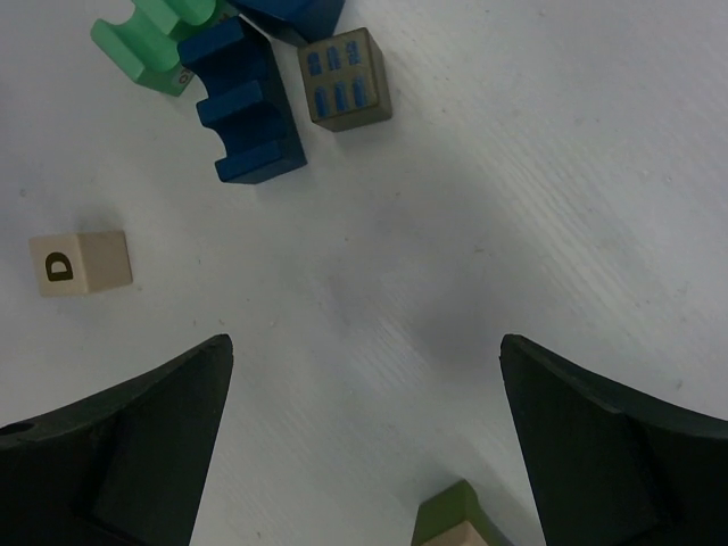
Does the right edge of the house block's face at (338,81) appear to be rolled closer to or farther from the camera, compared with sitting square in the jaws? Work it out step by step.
Normal (right, down, forward): [-0.18, 0.15, -0.97]
Line between the fingertips: [1.00, 0.00, -0.02]
Result: closer
